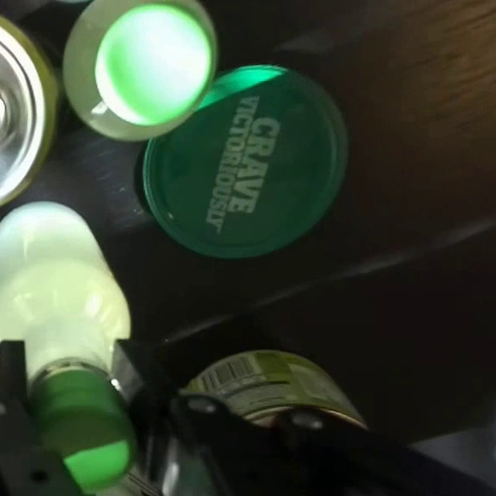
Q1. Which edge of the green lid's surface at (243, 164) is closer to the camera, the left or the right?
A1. Left

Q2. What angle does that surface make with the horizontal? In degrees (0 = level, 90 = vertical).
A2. 2°

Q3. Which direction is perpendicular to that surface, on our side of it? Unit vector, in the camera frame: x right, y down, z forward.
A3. x=0.19, y=0.25, z=-0.95

